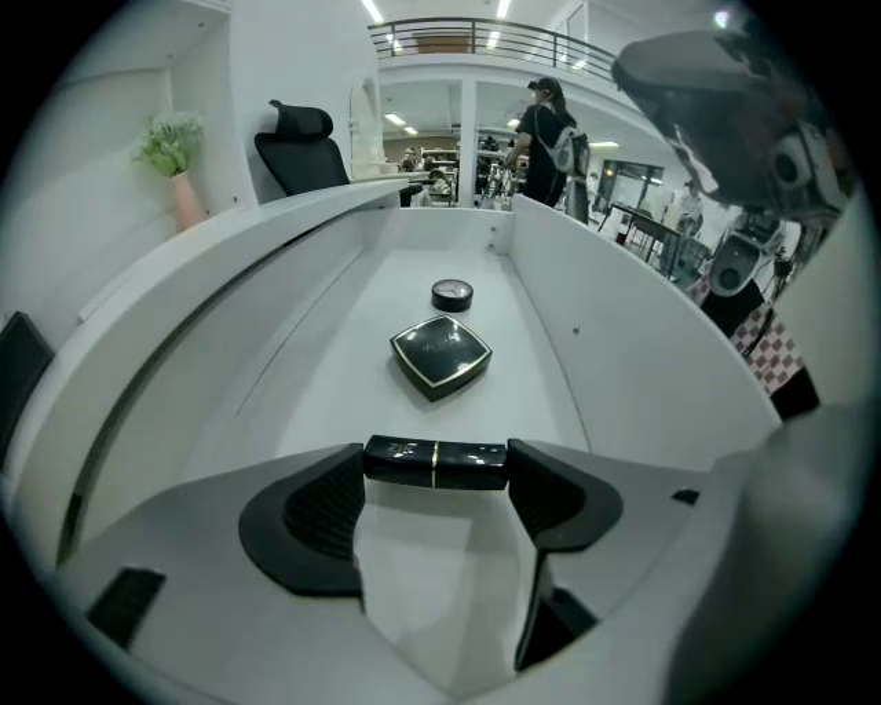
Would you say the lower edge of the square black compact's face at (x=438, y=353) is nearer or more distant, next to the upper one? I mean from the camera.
Nearer
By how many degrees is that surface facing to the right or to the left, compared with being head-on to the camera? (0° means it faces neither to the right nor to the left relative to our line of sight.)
Right by 2°
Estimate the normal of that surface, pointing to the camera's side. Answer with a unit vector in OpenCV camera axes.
x=0.03, y=-0.66, z=-0.75
